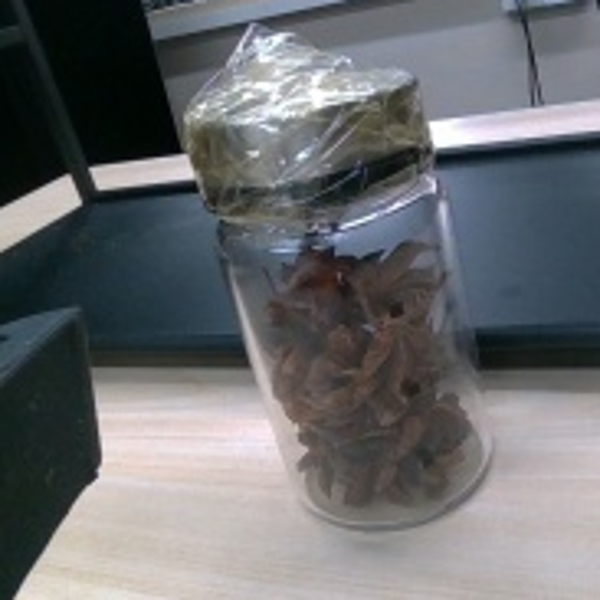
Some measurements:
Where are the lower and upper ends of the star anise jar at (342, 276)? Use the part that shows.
(399, 528) and (285, 20)
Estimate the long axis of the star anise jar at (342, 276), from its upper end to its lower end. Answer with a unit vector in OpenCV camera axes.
[0.23, 0.90, 0.38]
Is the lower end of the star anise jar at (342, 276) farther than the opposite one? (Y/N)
Y
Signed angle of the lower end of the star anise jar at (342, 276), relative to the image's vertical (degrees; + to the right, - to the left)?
13
